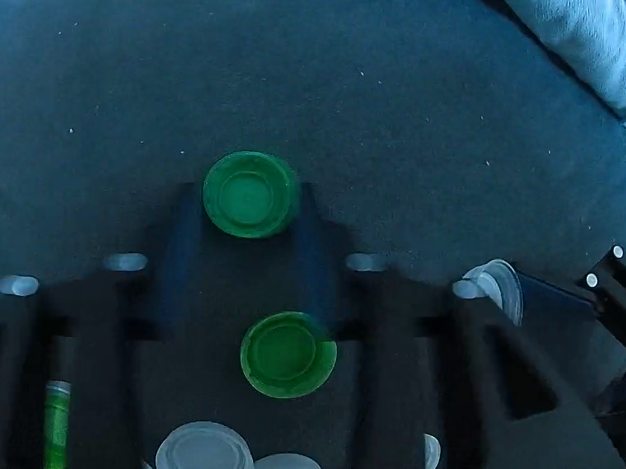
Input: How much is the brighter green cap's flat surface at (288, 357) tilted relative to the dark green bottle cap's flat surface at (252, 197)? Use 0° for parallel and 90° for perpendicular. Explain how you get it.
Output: Normal (right, down, forward): [0.13, -0.07, -0.99]
Other normal: [0.16, 0.11, -0.98]
Result: 11 deg
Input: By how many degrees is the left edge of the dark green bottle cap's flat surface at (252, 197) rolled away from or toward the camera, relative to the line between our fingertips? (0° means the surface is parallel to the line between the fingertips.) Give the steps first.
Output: Normal (right, down, forward): [0.16, 0.11, -0.98]
Line between the fingertips: [0.98, -0.03, 0.21]
Result: 3 deg away
